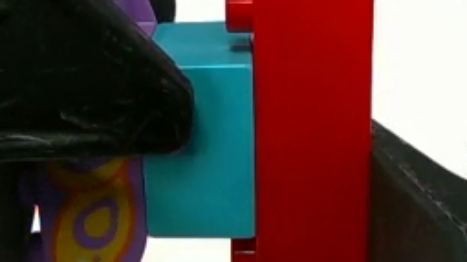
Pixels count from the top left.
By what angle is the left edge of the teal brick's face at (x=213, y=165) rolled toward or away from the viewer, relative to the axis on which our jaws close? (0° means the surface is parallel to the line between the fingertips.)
0°.
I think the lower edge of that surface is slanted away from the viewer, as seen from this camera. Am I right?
Yes.
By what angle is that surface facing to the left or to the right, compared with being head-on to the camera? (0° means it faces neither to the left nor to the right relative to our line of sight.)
1° to the right.
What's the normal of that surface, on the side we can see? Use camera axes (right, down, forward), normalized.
[0.05, 0.34, -0.94]
